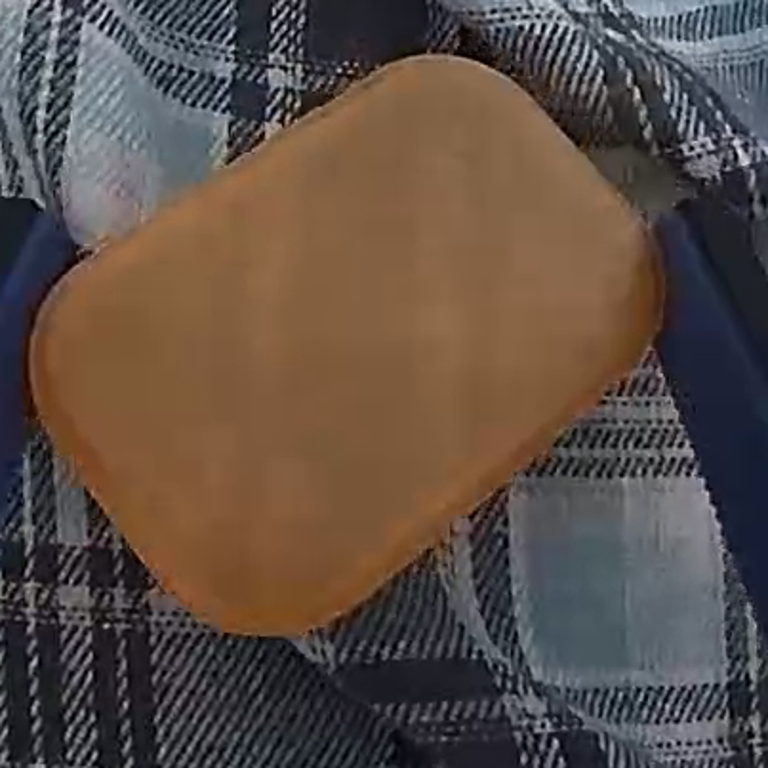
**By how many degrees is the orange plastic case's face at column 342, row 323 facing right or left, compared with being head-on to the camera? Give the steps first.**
Normal (right, down, forward): x=0.12, y=-0.29, z=-0.95
Result: 5° right

